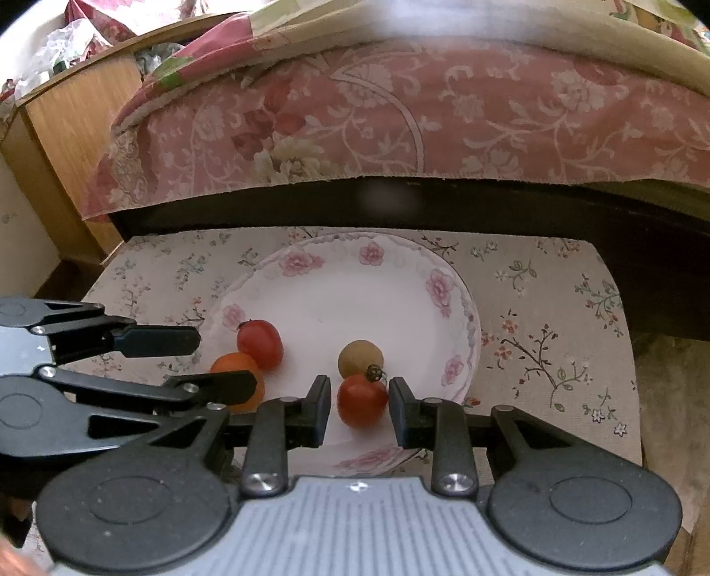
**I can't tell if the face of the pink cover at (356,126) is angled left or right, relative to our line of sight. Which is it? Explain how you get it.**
Normal (right, down, forward): [-0.35, 0.44, -0.82]
Result: Left

